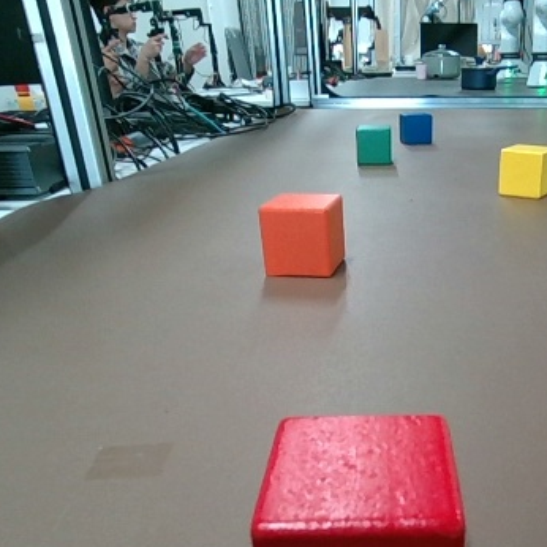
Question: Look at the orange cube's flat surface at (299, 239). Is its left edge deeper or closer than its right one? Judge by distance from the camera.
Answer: Deeper

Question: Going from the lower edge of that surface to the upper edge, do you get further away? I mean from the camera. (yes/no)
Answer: No

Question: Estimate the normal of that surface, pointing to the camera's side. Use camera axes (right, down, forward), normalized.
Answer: x=-0.30, y=0.32, z=-0.90

